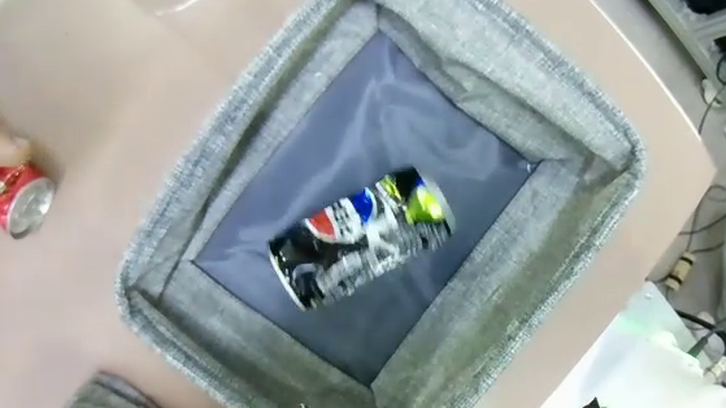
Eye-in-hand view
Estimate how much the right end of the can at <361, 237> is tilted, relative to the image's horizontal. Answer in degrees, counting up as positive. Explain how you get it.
Ends: right <442, 193>; left <282, 284>
Result: 30

